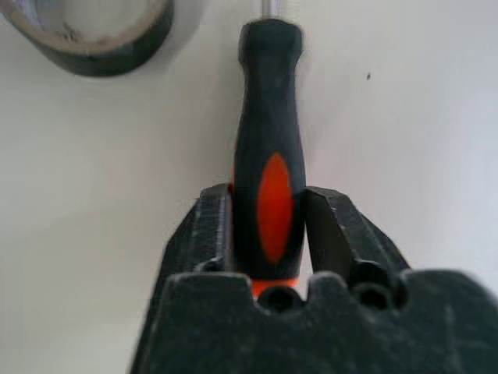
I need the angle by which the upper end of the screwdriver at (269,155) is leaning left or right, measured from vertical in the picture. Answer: 0 degrees
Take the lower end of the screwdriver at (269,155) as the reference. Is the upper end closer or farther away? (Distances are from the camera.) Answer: farther away
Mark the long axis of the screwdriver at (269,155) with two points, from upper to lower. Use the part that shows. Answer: (270,0) and (268,296)
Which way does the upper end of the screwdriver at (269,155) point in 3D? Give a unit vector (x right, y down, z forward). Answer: (0.02, -0.99, 0.14)
